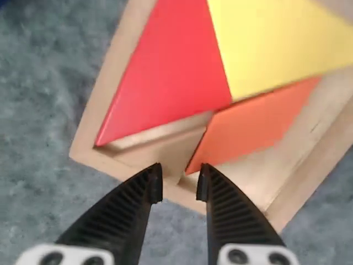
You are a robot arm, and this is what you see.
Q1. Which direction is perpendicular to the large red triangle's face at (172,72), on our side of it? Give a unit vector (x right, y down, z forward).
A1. [-0.03, 0.32, -0.95]

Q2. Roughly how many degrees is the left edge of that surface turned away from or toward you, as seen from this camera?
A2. 3 degrees away

